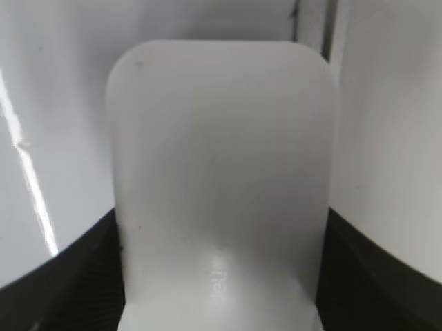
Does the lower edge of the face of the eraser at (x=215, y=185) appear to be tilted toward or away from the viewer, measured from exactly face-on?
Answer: away
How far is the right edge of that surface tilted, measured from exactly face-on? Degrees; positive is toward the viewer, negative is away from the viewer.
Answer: 0
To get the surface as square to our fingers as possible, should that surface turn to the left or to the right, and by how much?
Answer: 0 deg
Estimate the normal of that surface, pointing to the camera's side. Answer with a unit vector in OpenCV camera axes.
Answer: x=0.02, y=0.32, z=-0.95
